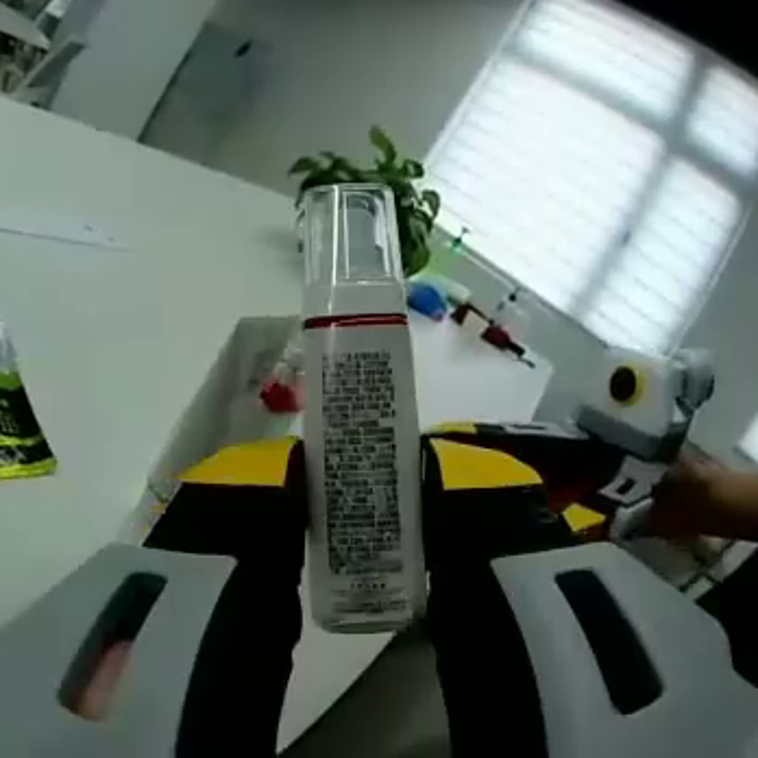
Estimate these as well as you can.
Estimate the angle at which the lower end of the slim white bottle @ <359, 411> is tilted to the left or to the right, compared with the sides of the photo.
3° to the right.

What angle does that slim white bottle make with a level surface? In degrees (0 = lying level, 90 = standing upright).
42°.

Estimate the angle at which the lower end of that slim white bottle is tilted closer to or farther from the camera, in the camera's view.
4° closer to the camera.

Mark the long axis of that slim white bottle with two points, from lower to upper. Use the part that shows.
<369, 631> and <349, 185>

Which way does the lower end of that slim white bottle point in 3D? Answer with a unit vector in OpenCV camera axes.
(0.06, 0.99, -0.12)

